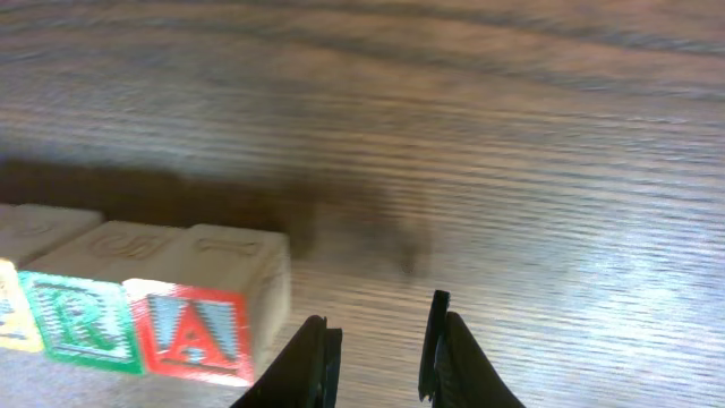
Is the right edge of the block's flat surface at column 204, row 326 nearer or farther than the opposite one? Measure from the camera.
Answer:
nearer
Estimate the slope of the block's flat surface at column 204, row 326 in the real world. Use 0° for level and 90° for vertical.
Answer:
4°
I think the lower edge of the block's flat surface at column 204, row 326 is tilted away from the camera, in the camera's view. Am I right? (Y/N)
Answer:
Y
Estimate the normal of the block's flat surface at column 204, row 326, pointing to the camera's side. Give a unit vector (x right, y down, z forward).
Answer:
[-0.09, 0.33, -0.94]
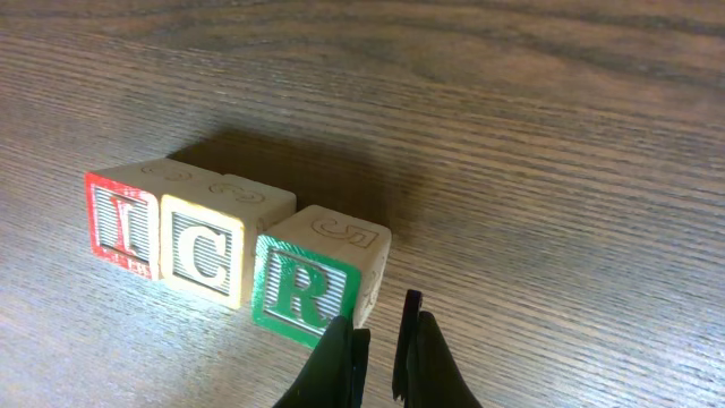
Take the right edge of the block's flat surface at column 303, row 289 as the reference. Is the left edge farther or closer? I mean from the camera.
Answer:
farther
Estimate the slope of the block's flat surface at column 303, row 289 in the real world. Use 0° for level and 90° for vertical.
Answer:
1°
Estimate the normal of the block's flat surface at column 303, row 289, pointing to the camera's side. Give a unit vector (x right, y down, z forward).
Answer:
[-0.31, 0.26, -0.92]
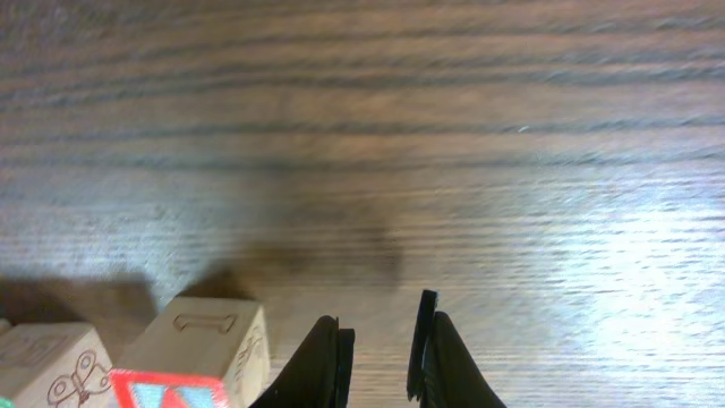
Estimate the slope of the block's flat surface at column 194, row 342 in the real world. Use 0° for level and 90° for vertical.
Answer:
86°
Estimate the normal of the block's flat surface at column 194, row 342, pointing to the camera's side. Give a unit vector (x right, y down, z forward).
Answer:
[0.02, -0.89, -0.45]
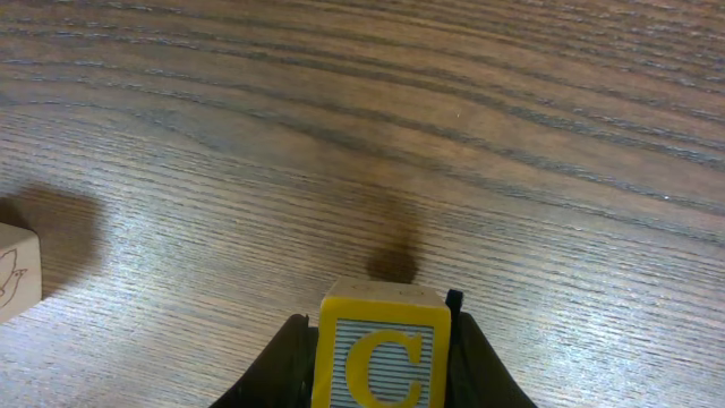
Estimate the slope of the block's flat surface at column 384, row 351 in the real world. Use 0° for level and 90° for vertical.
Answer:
22°
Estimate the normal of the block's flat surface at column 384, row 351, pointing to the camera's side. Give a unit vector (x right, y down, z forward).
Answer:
[-0.02, -0.06, -1.00]
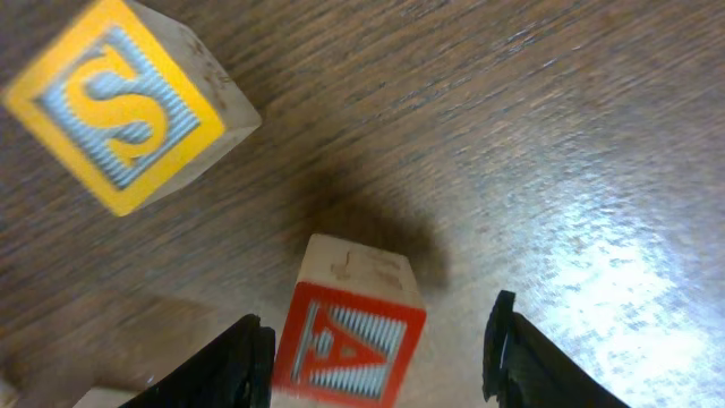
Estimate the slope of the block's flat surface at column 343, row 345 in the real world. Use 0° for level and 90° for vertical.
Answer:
1°
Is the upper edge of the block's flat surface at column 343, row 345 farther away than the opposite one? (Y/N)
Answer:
N
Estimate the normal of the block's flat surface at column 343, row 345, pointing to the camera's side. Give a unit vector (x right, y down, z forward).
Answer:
[0.04, 0.27, -0.96]
